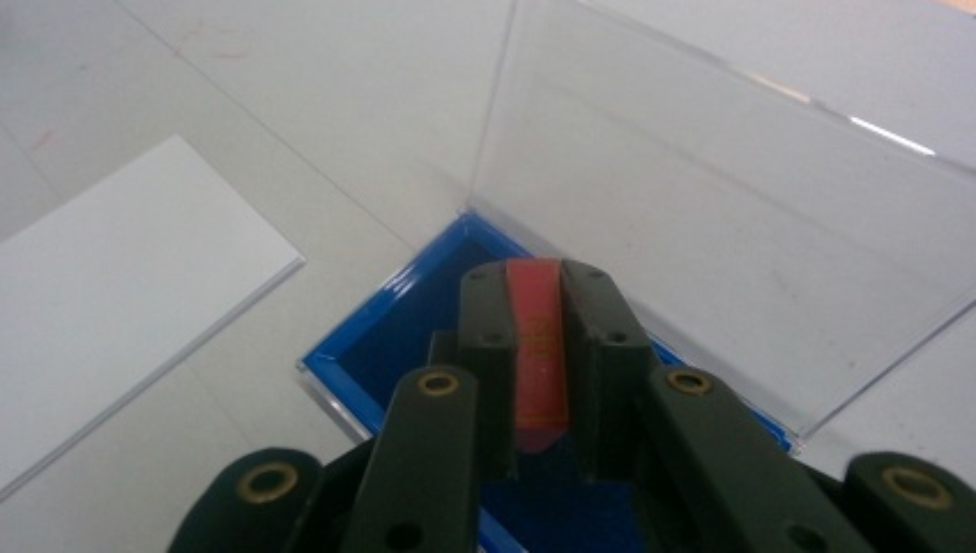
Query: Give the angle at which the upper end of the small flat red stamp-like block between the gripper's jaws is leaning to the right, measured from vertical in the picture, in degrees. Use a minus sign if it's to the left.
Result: -5
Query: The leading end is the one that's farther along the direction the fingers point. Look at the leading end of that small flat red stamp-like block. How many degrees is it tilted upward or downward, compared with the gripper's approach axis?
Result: 42 deg upward.
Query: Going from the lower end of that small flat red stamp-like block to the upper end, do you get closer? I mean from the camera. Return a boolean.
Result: False
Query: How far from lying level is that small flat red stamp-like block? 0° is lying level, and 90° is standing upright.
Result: 0 deg.
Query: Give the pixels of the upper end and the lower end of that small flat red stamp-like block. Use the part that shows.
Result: 533,257 and 551,449
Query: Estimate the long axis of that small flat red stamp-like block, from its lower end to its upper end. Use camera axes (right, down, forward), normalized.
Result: [-0.03, -0.86, 0.51]
